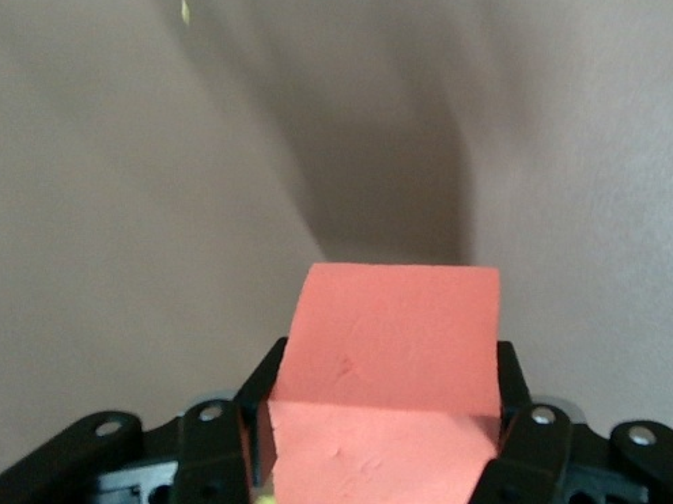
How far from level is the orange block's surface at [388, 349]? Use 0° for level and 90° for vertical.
88°

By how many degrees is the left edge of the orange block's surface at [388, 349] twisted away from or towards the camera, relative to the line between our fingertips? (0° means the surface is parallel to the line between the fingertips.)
1° towards

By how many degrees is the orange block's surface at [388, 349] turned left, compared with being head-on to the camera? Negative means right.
3

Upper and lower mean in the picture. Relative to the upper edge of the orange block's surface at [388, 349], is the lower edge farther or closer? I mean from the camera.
closer

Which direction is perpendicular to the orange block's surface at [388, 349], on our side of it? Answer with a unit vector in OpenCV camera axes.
[-0.08, -0.83, -0.55]

